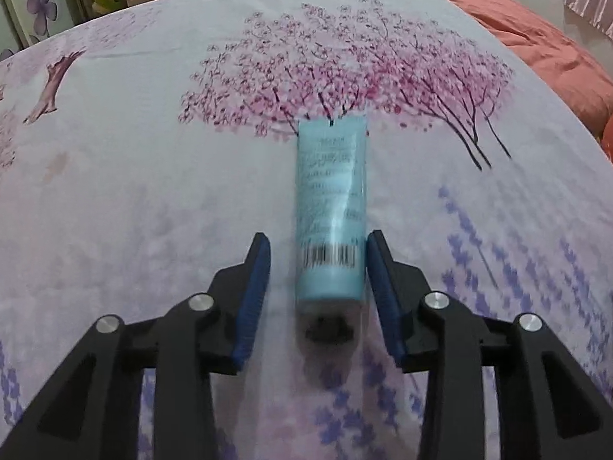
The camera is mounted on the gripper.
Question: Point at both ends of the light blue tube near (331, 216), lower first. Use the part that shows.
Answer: (326, 316) and (335, 114)

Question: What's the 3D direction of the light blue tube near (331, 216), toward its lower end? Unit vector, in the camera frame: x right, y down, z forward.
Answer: x=-0.08, y=0.86, z=-0.51

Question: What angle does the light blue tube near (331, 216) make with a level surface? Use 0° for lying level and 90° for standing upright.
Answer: 4°.

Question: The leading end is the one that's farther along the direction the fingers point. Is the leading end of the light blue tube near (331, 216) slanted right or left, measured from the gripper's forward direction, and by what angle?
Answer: 4° right.

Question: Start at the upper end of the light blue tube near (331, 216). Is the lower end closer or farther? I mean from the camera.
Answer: Closer.

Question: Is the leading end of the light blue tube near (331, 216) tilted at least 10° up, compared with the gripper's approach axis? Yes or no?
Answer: Yes.

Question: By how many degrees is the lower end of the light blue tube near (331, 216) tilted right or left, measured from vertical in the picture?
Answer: 3° left.

